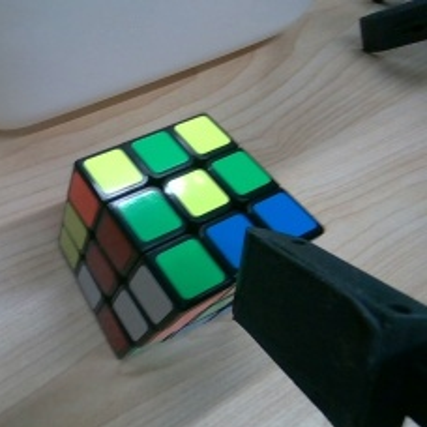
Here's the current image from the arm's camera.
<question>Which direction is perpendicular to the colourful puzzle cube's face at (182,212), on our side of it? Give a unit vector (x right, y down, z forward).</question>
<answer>(0.41, -0.54, -0.74)</answer>
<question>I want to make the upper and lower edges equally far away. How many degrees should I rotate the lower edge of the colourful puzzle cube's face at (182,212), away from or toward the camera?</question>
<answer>Turn it away from the camera by 35 deg</answer>
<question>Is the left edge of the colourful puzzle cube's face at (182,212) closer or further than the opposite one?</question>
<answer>Closer</answer>
